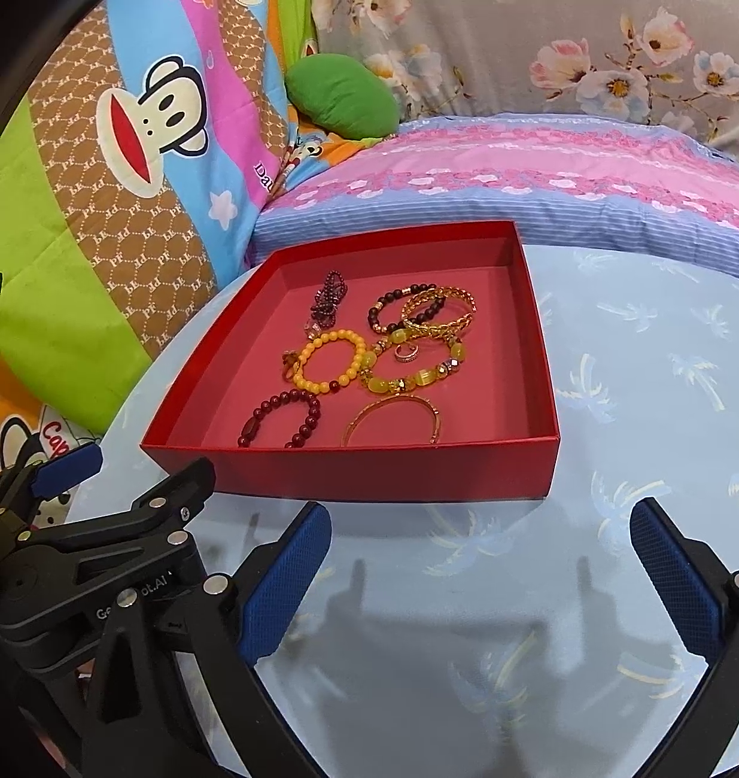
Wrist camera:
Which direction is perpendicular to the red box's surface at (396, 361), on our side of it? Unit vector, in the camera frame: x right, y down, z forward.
x=-0.27, y=-0.68, z=-0.68
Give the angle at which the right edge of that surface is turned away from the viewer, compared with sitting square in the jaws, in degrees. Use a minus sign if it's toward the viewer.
-3
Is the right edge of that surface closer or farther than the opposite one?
Closer
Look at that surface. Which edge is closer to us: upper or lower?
Lower
